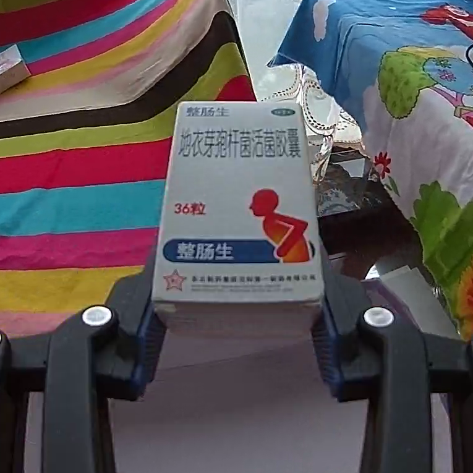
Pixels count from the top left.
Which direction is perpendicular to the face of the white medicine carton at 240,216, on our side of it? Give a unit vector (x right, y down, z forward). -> [-0.03, -0.42, -0.91]
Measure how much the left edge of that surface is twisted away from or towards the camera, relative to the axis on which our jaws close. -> away by 1 deg
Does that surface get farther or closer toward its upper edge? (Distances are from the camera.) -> farther
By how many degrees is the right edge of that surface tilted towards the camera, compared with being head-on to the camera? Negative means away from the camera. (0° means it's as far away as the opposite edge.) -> 1
